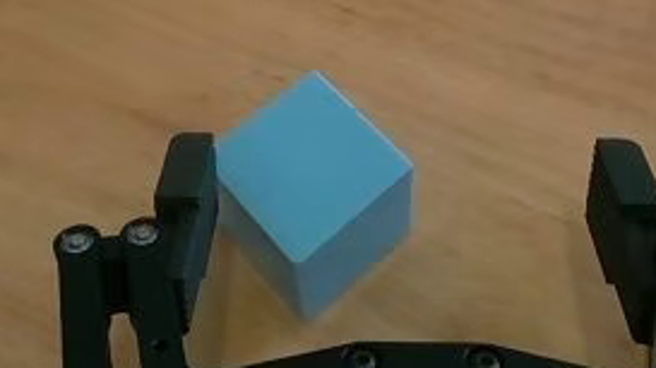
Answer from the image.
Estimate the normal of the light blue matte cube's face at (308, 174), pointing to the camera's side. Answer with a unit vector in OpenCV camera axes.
x=-0.05, y=-0.42, z=-0.91
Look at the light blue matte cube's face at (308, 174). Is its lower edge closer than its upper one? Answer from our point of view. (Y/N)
Y
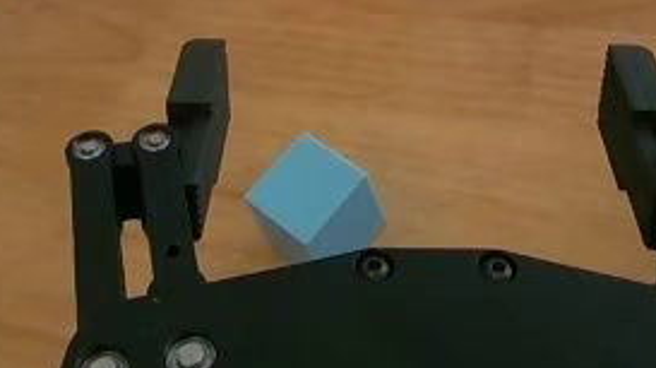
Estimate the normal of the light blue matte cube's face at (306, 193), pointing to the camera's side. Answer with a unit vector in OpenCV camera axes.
x=-0.25, y=-0.50, z=-0.83
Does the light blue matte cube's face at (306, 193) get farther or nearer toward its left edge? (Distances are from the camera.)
farther
